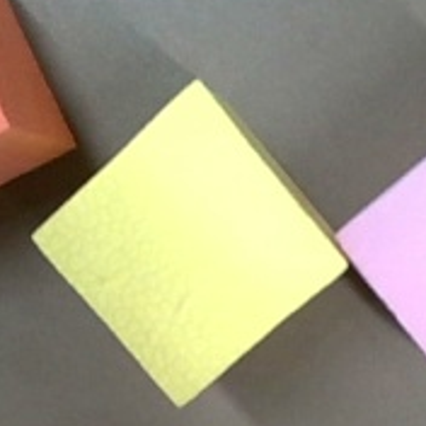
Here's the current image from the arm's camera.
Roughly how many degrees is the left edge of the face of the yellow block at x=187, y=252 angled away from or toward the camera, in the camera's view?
Away by 9 deg.
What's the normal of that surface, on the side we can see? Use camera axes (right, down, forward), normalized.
(-0.14, 0.00, -0.99)
